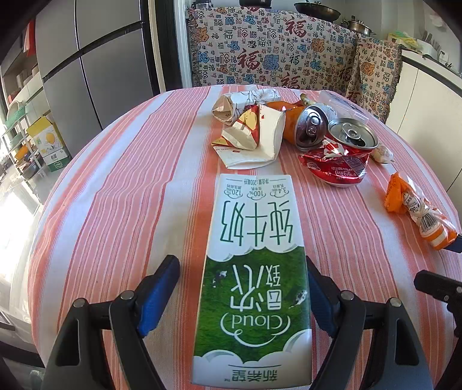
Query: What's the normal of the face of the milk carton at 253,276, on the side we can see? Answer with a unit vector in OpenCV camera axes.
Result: (-0.06, -0.70, -0.71)
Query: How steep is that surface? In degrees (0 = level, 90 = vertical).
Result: 3°
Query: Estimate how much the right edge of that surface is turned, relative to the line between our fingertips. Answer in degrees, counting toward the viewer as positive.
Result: 3
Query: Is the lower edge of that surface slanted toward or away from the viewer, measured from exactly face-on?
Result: toward
